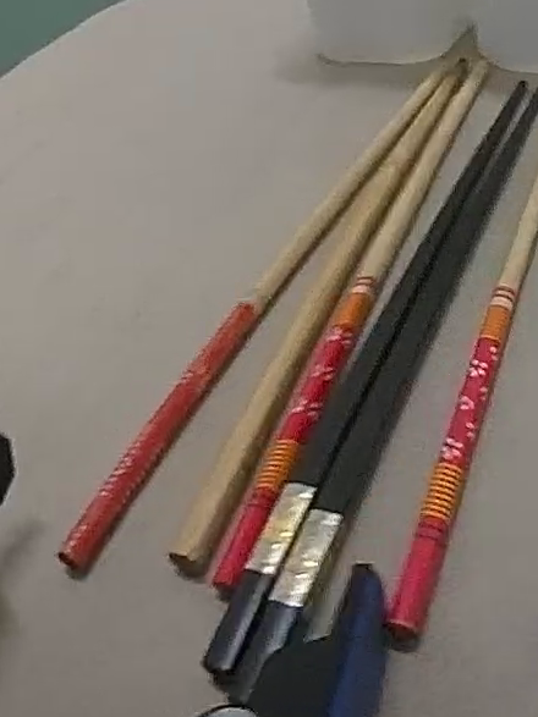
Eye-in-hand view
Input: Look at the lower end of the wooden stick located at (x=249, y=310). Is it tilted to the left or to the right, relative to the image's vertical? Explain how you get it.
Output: Ends: lower (x=69, y=571); upper (x=453, y=66)
Result: To the left.
